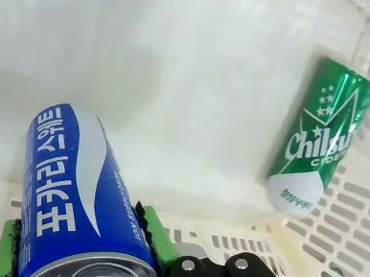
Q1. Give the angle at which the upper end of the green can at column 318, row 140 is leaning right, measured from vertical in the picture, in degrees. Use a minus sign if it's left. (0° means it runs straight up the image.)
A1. 25

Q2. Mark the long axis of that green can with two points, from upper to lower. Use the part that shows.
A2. column 347, row 67 and column 281, row 210

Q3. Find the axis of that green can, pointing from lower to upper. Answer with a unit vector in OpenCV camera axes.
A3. x=0.37, y=-0.88, z=-0.28

